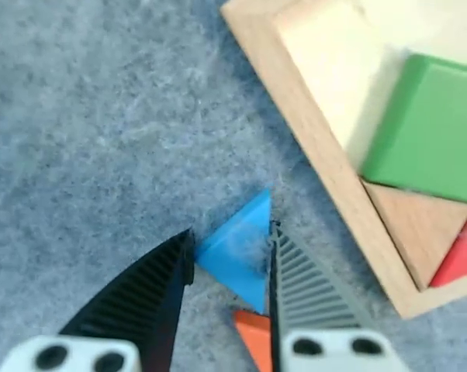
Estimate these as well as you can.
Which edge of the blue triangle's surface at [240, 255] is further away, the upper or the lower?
the lower edge

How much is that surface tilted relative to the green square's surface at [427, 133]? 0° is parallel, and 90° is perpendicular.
3 degrees

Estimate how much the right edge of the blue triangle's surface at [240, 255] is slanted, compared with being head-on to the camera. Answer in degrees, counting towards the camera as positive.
-2

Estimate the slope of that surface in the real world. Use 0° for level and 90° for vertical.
4 degrees

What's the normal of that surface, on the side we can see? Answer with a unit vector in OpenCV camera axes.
[0.02, 0.36, -0.93]

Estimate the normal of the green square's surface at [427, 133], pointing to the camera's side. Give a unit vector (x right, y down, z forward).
[0.03, 0.41, -0.91]

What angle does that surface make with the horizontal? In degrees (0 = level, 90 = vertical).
1 degree

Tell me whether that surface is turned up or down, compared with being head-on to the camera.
down

